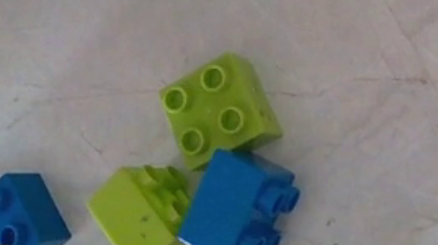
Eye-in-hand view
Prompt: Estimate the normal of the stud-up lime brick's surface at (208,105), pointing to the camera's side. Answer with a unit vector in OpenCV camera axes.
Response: x=-0.38, y=-0.09, z=-0.92

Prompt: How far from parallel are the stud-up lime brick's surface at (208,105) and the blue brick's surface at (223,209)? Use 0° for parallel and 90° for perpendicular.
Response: 1 degree.

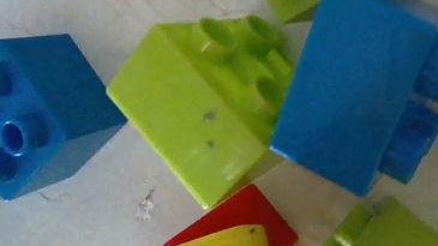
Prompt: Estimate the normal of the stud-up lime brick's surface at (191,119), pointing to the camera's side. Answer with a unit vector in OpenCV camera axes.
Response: x=-0.57, y=0.23, z=-0.79

